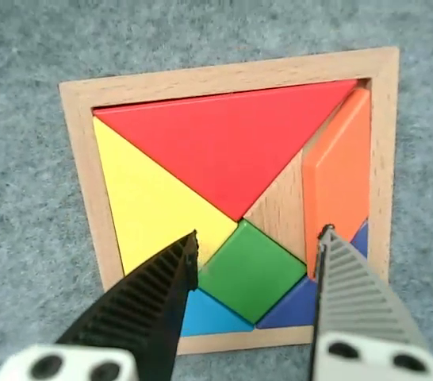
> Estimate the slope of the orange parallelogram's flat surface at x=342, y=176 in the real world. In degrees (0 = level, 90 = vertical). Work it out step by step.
Normal (right, down, forward): x=0.12, y=0.26, z=-0.96
Up: x=0.01, y=0.28, z=-0.96
Result: 7 degrees
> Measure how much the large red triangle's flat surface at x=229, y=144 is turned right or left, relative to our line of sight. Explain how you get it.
Normal (right, down, forward): x=0.01, y=0.26, z=-0.97
Result: right by 3 degrees
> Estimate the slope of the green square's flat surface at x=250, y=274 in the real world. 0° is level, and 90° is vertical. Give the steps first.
Normal (right, down, forward): x=-0.01, y=0.33, z=-0.94
Up: x=0.01, y=0.28, z=-0.96
Result: 3 degrees
